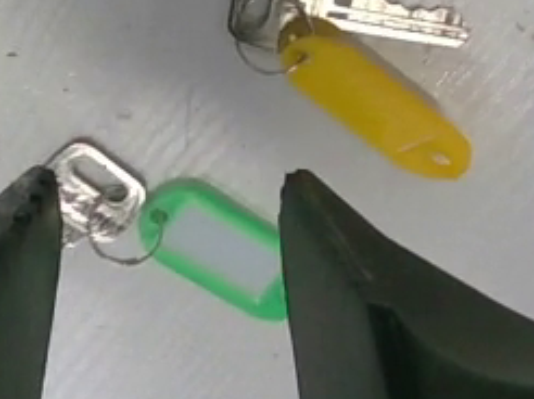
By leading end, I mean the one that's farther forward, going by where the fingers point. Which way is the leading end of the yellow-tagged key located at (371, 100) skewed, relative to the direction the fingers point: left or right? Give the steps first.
Ends: left (283, 29); right (462, 173)
Axis, right to left (right, down, forward): (-0.76, -0.58, -0.28)
Fingers: (-0.06, -0.85, 0.53)
Result: left
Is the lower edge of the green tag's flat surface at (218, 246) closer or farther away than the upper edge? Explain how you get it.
Normal (right, down, forward): (0.04, 0.45, -0.89)
Result: farther away
